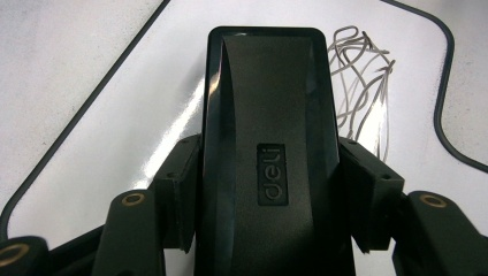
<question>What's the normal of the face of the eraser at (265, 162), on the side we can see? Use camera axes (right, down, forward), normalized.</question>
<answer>[0.04, -0.29, -0.96]</answer>
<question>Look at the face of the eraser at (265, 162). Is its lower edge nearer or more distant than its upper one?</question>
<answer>nearer</answer>
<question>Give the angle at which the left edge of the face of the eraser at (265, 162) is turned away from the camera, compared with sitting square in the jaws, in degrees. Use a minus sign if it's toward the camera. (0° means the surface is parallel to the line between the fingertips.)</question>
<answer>-2</answer>
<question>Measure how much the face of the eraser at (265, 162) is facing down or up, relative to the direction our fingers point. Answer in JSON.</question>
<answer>{"direction": "up", "degrees": 35}</answer>
